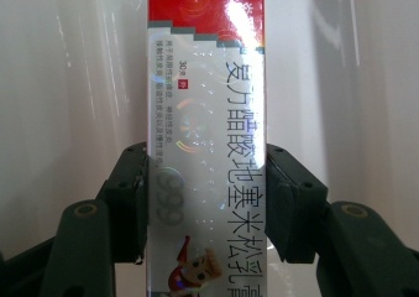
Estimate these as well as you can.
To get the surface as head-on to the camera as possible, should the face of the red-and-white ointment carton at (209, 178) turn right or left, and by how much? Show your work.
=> Normal (right, down, forward): (0.07, -0.01, -1.00)
Result: turn it left by 4°
